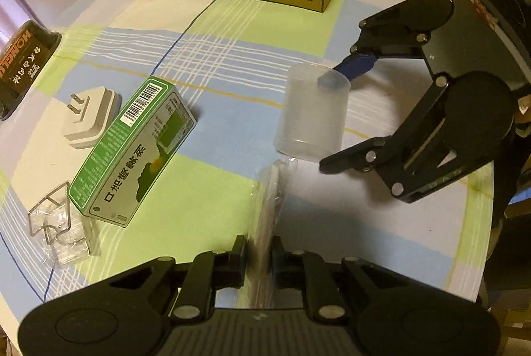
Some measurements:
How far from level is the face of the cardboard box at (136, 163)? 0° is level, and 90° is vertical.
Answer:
85°
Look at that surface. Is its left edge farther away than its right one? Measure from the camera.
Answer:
nope
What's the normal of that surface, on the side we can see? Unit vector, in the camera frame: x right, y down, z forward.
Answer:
x=0.84, y=0.45, z=-0.30
